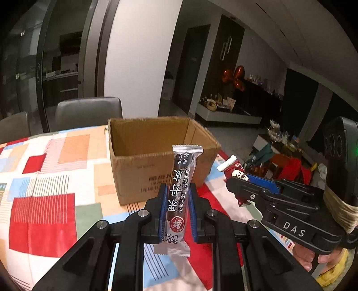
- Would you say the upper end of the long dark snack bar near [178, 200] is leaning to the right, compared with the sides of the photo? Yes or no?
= yes
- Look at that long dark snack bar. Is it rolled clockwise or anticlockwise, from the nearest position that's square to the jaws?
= clockwise
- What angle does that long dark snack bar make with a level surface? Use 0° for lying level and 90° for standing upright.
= 34°
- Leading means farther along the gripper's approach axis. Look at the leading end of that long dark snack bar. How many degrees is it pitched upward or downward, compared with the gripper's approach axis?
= 55° up
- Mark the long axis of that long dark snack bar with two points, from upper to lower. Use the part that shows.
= [186, 144] and [169, 256]
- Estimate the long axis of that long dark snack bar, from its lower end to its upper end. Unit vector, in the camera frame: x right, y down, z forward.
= x=0.14, y=-0.91, z=0.39
